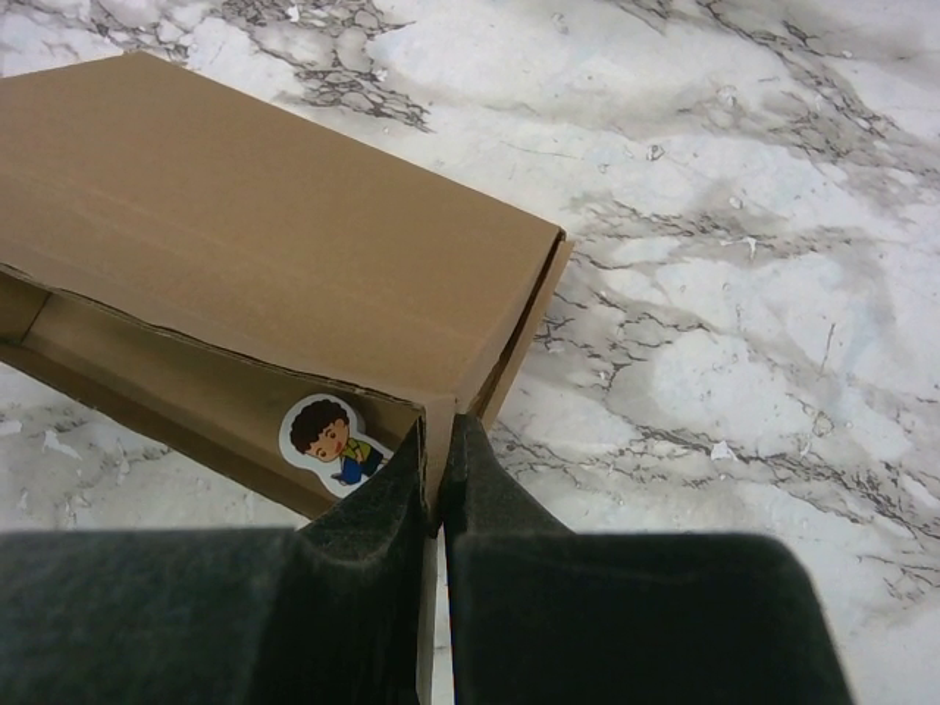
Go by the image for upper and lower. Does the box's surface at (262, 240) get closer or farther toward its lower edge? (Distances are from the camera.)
Closer
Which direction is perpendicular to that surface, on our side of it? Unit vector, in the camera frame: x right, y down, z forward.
x=0.23, y=-0.71, z=-0.66
